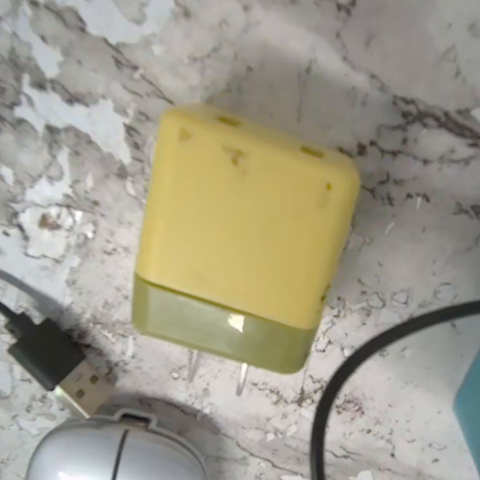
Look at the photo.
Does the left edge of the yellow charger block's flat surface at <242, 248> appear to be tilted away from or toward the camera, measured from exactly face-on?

away

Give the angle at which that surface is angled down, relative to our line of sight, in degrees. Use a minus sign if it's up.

17

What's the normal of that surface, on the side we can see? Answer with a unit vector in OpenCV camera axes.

x=-0.17, y=0.28, z=-0.95

